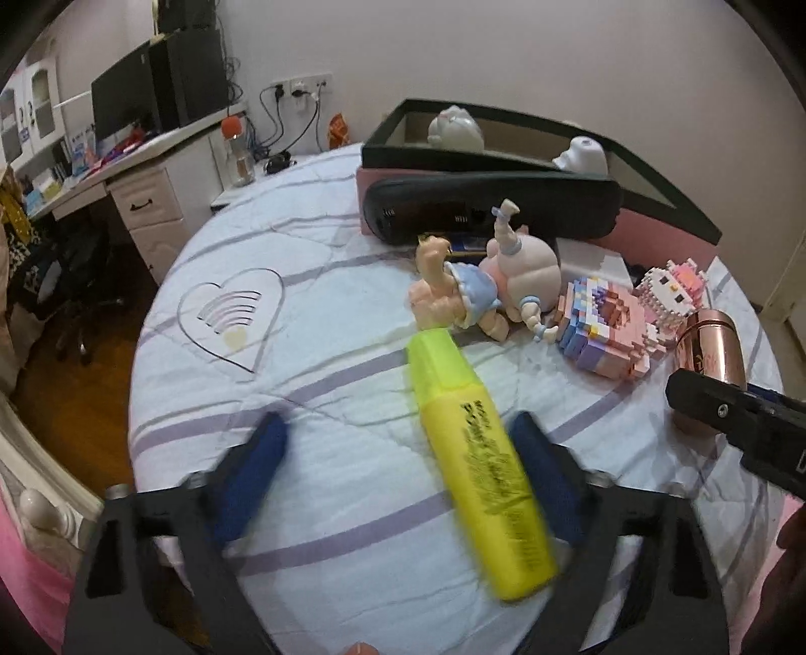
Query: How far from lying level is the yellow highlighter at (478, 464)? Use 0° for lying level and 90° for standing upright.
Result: 1 degree
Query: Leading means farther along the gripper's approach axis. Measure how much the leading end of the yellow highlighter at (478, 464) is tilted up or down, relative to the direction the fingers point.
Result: 34 degrees up
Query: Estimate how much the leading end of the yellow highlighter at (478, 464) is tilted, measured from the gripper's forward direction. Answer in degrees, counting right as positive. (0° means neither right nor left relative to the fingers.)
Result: -18
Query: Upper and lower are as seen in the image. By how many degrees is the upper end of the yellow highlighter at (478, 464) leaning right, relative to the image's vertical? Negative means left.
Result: -22
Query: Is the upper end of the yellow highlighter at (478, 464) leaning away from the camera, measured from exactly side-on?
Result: yep
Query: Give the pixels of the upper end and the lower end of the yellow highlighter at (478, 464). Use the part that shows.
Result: (421, 330) and (529, 596)
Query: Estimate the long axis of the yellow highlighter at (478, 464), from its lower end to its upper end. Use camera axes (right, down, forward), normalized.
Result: [-0.28, -0.73, 0.63]
